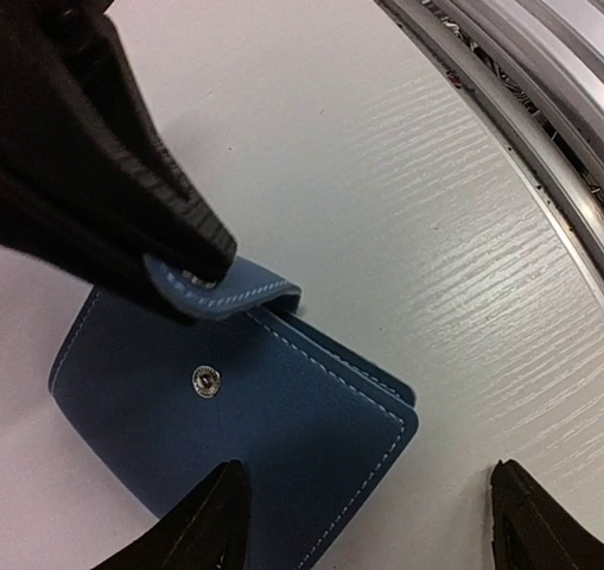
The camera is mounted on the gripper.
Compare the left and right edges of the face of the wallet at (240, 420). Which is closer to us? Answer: The right edge.
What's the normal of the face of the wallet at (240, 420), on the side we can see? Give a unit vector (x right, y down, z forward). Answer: (-0.30, -0.15, -0.94)
